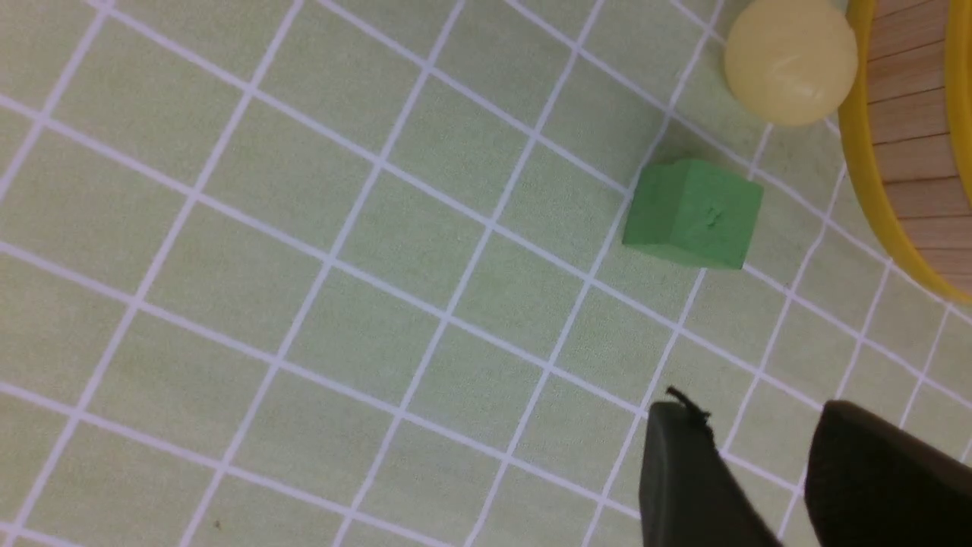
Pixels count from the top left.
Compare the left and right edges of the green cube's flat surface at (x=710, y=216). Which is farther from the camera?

Right.

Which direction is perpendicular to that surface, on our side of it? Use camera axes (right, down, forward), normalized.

(0.35, 0.02, -0.94)

